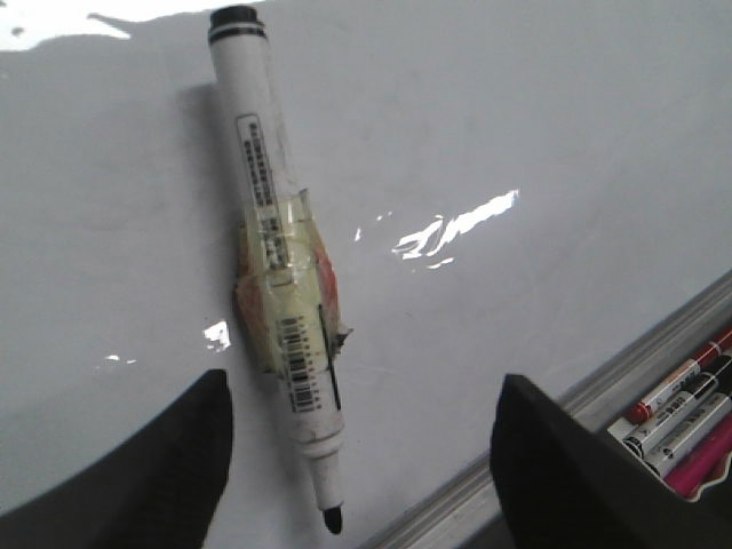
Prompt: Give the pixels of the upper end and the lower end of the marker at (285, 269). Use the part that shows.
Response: (231, 6) and (337, 532)

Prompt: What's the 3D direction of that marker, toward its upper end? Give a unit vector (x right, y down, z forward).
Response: [-0.18, -0.97, -0.14]

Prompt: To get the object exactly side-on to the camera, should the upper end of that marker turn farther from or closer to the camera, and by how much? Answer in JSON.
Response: {"turn": "farther", "degrees": 8}

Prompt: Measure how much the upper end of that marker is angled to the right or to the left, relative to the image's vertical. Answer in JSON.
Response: {"direction": "left", "degrees": 11}

